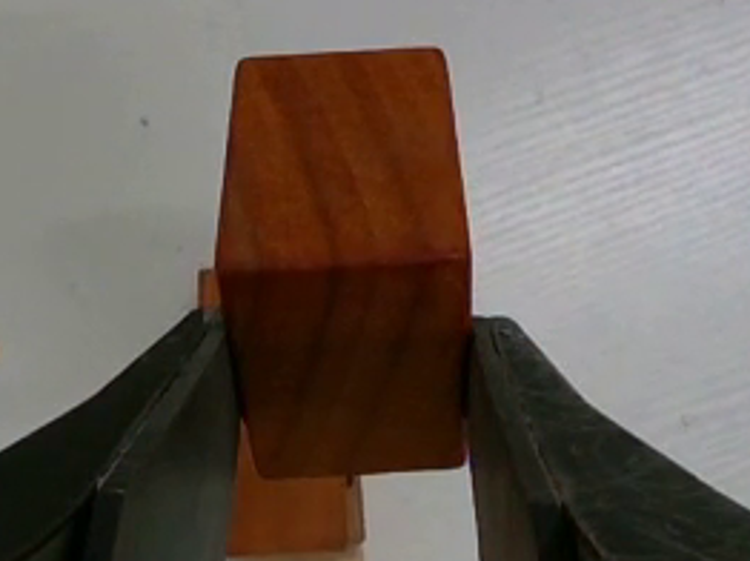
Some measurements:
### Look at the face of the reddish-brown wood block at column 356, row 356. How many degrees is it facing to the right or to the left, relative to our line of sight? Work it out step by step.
Normal (right, down, forward): (0.02, 0.70, -0.72)
Result: 1 degree right

